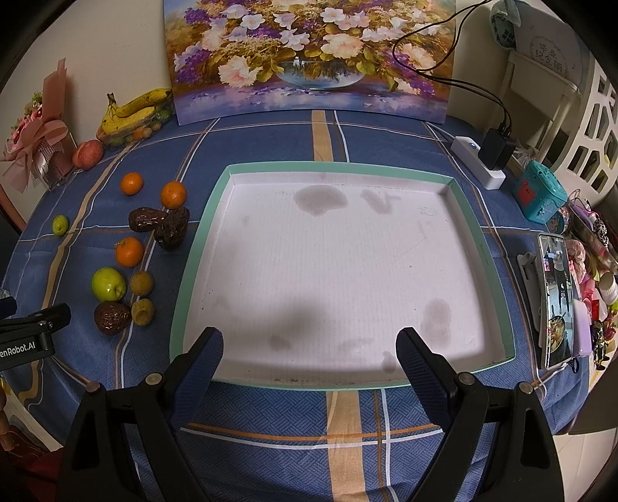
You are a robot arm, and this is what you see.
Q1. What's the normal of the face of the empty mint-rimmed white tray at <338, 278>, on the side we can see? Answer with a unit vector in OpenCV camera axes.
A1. [0.00, -0.55, -0.84]

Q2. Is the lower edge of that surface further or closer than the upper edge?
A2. Closer.

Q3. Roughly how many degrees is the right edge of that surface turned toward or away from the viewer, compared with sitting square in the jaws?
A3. Toward the viewer by 1°.

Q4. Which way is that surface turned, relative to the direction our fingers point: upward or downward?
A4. Upward.

